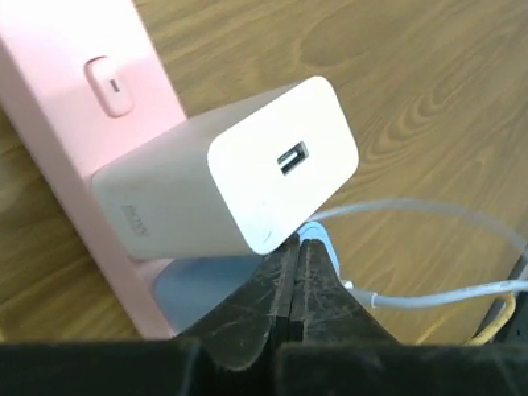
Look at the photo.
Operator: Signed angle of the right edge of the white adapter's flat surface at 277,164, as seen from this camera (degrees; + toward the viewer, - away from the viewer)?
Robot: -43
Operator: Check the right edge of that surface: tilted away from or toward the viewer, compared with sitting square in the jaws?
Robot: Away from the viewer.
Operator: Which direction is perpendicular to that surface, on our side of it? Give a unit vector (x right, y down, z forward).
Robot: (0.66, -0.03, -0.75)
